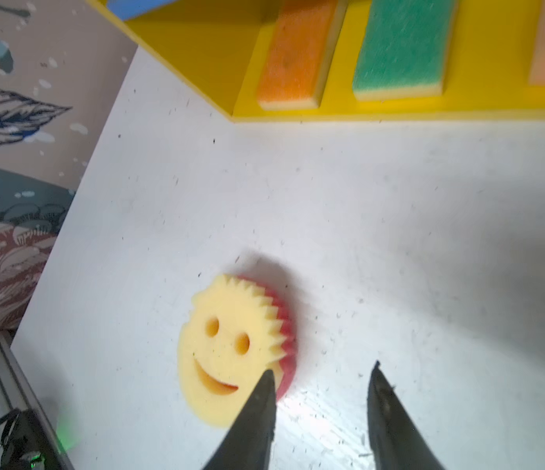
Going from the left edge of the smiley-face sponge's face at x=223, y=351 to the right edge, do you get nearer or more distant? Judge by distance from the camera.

nearer

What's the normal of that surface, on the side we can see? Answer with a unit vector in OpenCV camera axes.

[-0.59, -0.23, -0.77]

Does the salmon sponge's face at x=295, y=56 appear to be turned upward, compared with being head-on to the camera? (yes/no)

yes

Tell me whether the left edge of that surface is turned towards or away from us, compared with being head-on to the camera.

away

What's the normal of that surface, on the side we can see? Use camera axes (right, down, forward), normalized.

[-0.60, -0.19, -0.77]

